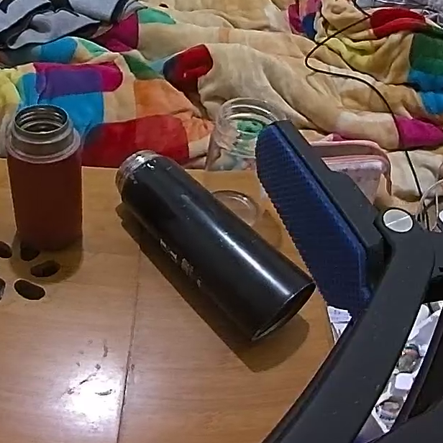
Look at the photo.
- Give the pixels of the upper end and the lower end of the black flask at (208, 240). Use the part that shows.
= (128, 157) and (288, 320)
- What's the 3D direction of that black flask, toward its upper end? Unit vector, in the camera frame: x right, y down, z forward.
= x=-0.63, y=-0.62, z=0.46
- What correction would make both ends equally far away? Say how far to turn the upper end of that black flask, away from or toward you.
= turn it 29° toward me
